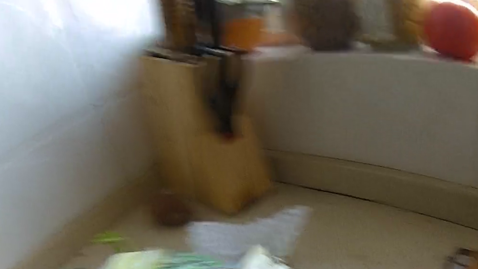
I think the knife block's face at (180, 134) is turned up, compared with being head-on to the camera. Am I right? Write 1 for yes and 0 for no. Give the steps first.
Normal (right, down, forward): [-0.73, 0.38, -0.58]
Result: 0
